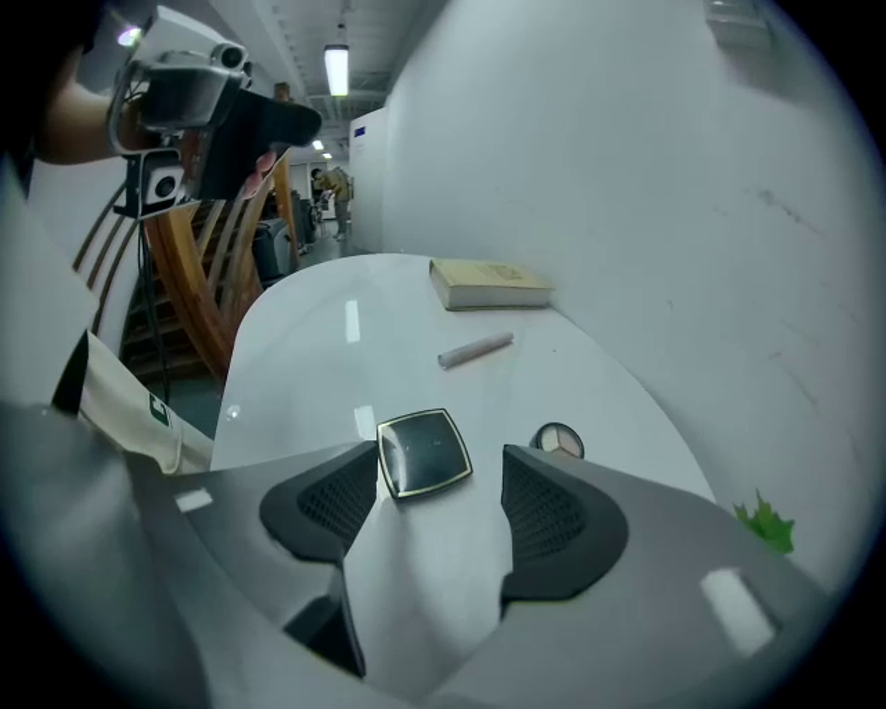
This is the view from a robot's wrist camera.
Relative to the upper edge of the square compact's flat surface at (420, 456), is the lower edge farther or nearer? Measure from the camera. Nearer
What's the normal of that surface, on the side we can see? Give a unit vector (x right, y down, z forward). [0.09, -0.73, -0.68]
